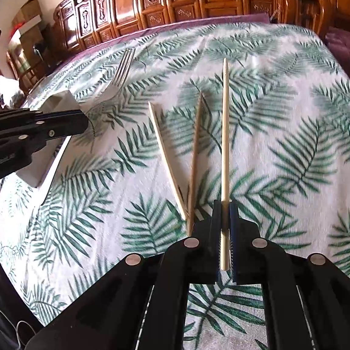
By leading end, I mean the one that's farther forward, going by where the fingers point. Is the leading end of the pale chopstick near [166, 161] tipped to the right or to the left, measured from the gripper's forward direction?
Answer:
to the left
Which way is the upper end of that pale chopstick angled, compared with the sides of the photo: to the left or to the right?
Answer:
to the left
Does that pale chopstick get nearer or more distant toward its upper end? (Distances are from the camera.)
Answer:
more distant
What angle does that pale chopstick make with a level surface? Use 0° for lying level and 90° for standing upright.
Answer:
1 degree
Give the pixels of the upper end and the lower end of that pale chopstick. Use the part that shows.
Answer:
[149, 101] and [186, 220]
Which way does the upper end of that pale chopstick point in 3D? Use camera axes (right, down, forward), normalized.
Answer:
[-0.28, -0.79, 0.54]
